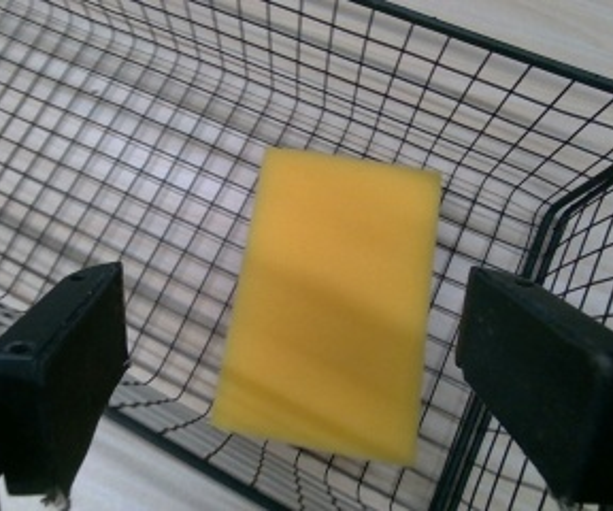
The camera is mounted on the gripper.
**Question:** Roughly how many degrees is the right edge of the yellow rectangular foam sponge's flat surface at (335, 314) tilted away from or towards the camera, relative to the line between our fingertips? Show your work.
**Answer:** Normal (right, down, forward): [0.05, -0.27, -0.96]
Line between the fingertips: [0.99, 0.01, 0.14]
Result: Towards by 5 deg.

